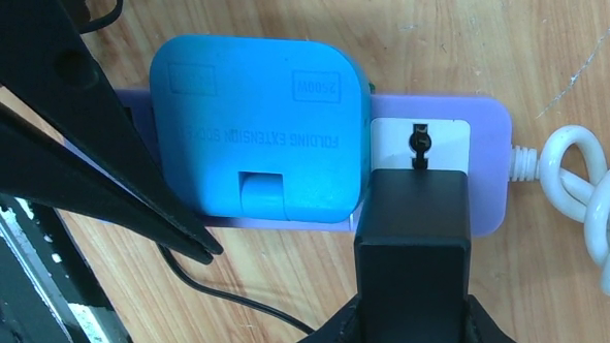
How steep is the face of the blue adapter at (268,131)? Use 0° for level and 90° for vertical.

1°

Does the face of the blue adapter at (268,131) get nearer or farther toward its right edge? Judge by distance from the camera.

nearer

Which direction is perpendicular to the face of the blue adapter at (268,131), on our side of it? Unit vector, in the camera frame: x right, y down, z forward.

[-0.30, 0.20, -0.93]

